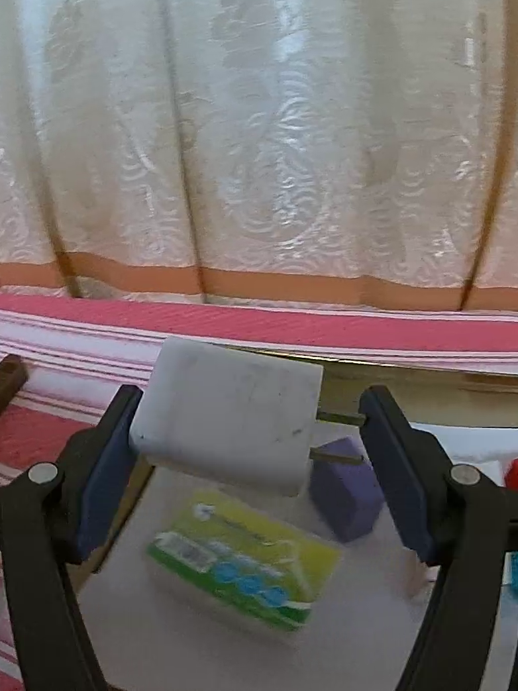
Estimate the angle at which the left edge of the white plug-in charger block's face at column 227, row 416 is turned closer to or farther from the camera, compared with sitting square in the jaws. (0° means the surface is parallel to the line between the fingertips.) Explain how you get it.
Normal (right, down, forward): [0.07, -0.51, -0.86]
Line between the fingertips: [1.00, 0.00, 0.02]
Result: 3° closer.

